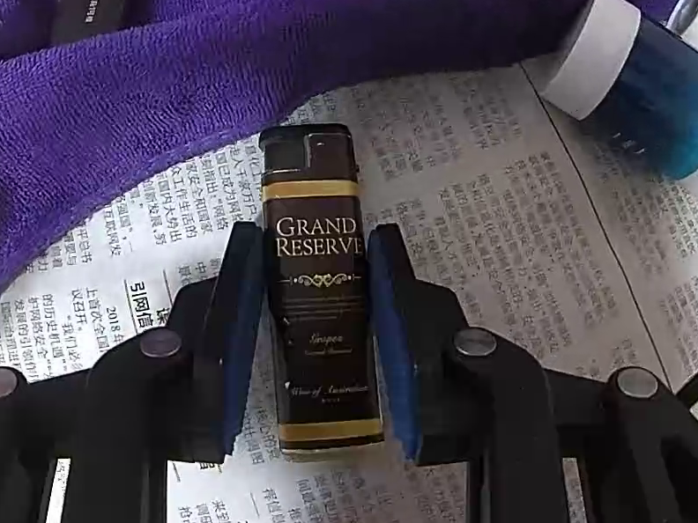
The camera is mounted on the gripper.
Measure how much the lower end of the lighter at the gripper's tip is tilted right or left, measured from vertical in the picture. right by 5°
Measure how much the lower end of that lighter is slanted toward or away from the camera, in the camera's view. toward by 7°
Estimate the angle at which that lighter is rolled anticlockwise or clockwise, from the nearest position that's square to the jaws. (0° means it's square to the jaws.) anticlockwise by 6°
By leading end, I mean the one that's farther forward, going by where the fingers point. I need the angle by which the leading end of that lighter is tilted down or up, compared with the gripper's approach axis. up by 49°
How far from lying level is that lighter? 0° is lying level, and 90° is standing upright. 3°
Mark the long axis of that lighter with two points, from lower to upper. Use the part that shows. (x=333, y=451) and (x=306, y=124)
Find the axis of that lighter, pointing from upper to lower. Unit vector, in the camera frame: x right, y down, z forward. x=0.10, y=0.98, z=-0.15
